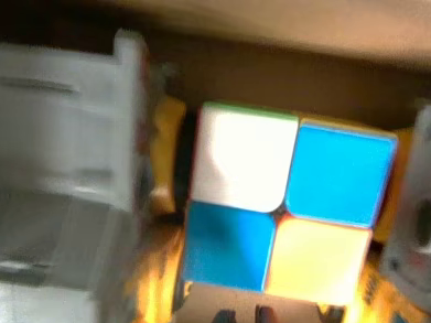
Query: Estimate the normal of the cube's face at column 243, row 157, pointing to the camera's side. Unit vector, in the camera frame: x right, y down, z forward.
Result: x=-0.09, y=0.13, z=-0.99
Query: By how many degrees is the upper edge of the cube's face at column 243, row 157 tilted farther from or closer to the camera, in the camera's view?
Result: 7 degrees closer.
